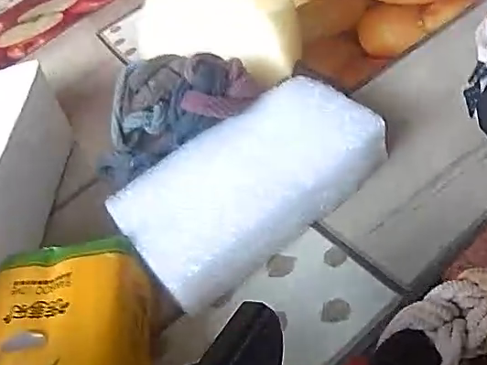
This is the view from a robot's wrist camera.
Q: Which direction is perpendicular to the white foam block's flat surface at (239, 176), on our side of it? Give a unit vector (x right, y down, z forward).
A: x=-0.25, y=-0.67, z=-0.70
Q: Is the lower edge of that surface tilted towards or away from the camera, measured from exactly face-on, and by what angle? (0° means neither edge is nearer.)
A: Towards by 44 degrees
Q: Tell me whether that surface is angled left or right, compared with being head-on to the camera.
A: Left
